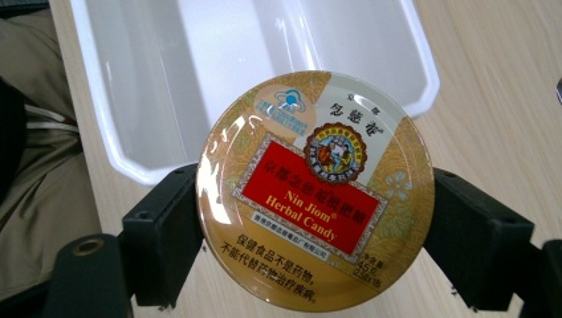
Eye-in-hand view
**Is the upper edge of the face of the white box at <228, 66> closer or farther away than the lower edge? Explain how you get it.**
Normal (right, down, forward): (0.12, -0.16, -0.98)
Result: farther away

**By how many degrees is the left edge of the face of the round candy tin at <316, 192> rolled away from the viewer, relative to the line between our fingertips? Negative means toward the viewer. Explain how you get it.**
Normal (right, down, forward): (0.04, -0.04, -1.00)
Line between the fingertips: (1.00, 0.01, 0.01)
Result: -2

